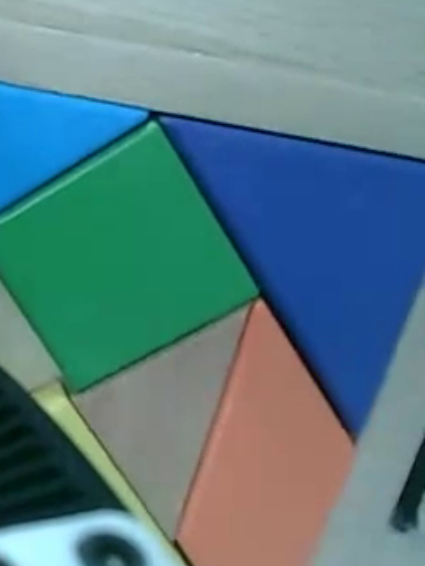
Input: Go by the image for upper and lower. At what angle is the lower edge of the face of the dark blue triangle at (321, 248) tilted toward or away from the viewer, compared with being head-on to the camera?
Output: Away from the viewer by 19°.
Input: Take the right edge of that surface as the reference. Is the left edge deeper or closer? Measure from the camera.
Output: Closer.
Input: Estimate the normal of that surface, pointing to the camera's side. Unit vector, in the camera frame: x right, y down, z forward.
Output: x=0.27, y=0.34, z=-0.90
